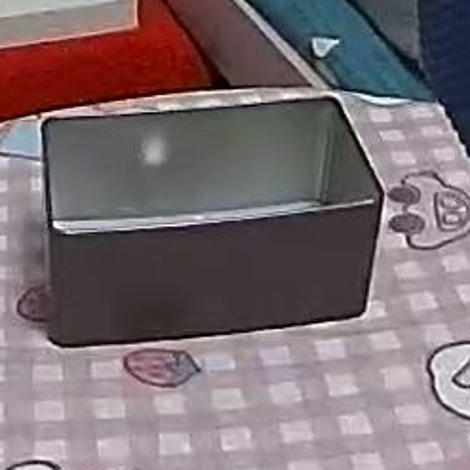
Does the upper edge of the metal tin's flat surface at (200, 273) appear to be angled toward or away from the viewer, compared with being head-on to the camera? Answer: toward the viewer
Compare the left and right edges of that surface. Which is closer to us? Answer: the left edge
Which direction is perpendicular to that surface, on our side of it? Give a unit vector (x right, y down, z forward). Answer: x=0.19, y=0.60, z=-0.78
